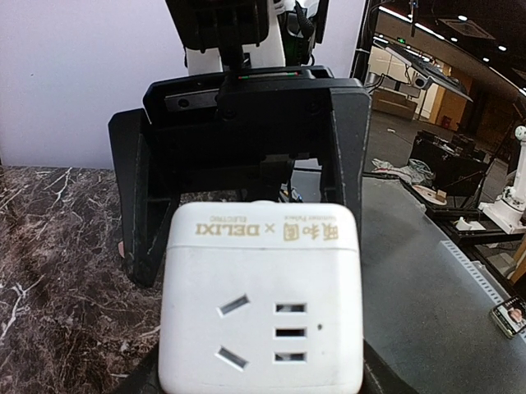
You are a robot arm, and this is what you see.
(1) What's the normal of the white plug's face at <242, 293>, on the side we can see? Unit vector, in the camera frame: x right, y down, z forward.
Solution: x=-0.01, y=-0.41, z=-0.91
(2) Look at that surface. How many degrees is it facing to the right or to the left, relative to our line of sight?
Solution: to the left by 4 degrees
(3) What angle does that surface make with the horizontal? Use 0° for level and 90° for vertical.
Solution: 38 degrees
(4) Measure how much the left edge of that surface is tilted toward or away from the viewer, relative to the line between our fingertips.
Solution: 0 degrees
